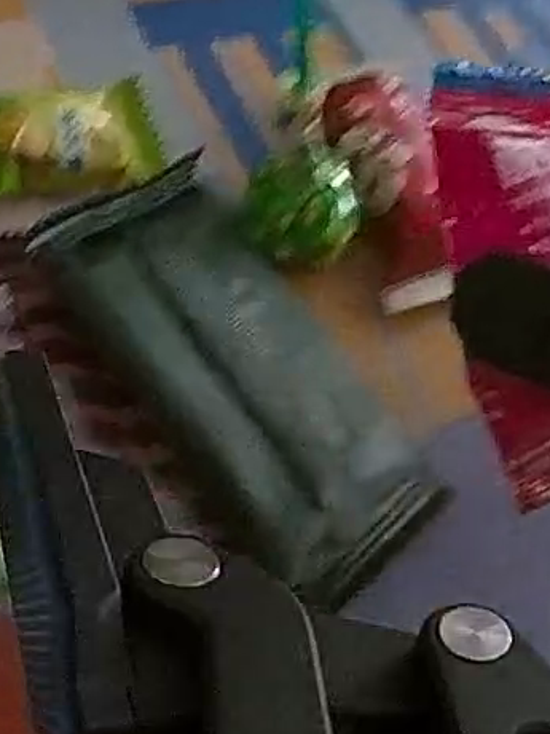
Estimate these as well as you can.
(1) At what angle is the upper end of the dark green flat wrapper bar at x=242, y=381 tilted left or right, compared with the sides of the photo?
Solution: 36 degrees left
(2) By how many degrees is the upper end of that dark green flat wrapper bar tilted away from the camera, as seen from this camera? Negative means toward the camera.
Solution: 5
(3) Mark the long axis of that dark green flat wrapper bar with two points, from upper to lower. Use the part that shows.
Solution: x=99, y=190 and x=379, y=574
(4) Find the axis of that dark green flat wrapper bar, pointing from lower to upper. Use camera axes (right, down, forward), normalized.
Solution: [-0.61, -0.79, 0.07]
